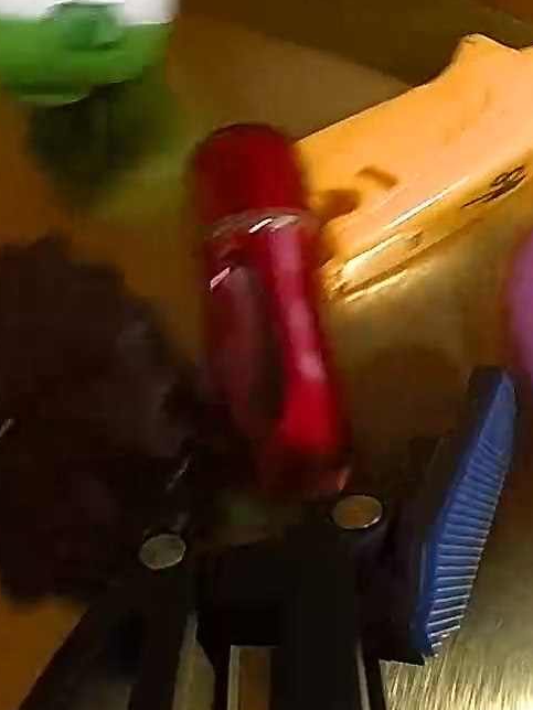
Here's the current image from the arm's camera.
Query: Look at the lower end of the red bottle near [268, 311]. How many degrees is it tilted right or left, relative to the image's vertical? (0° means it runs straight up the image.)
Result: Right by 9 degrees
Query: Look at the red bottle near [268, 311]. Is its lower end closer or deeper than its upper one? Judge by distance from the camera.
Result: Closer
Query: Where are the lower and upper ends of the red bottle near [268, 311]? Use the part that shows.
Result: [306, 495] and [250, 123]
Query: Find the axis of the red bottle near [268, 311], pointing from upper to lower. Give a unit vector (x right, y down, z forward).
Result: (0.15, 0.98, -0.15)
